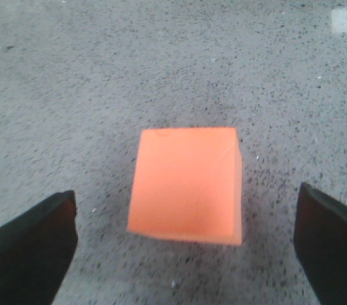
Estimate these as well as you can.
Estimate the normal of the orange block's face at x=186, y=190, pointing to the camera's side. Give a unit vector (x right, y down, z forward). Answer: (-0.26, -0.33, -0.91)
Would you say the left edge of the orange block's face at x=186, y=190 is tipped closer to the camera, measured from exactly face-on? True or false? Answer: False
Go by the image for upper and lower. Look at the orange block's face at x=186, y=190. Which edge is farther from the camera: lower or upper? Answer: Upper
